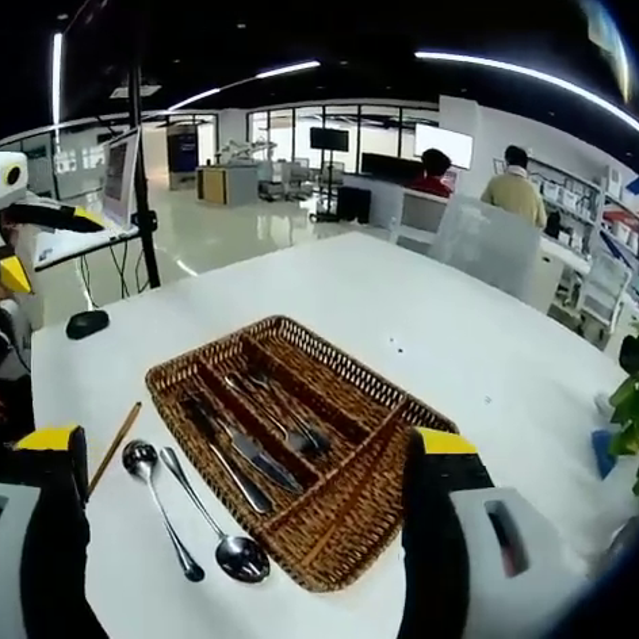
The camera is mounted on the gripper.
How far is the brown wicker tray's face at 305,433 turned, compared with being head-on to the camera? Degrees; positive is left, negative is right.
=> -9
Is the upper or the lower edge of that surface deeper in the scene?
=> Upper.
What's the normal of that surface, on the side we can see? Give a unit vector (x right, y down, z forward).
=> [0.13, -0.82, -0.56]
